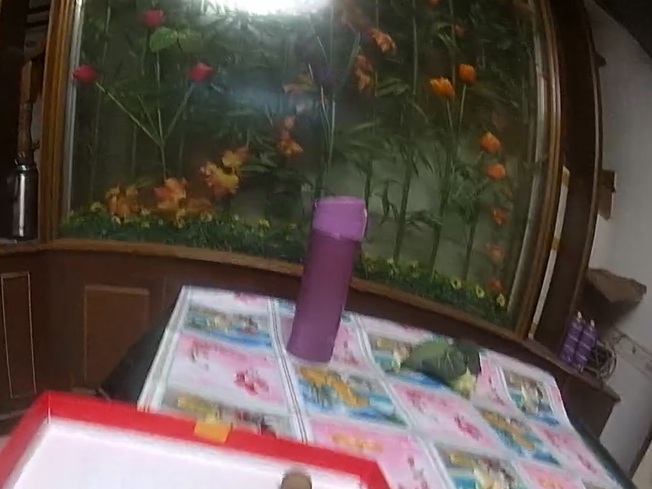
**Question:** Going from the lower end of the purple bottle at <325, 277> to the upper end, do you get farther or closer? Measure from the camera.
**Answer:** Closer.

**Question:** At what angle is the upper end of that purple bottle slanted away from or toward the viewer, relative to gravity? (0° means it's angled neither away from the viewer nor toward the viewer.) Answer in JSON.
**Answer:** {"direction": "toward", "degrees": 2}

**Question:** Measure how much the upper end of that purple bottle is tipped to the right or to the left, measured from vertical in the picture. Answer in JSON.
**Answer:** {"direction": "right", "degrees": 12}

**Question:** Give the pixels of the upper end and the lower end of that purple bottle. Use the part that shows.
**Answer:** <341, 193> and <306, 360>

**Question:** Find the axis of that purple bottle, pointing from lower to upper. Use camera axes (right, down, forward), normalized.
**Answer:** x=0.22, y=-0.97, z=-0.09

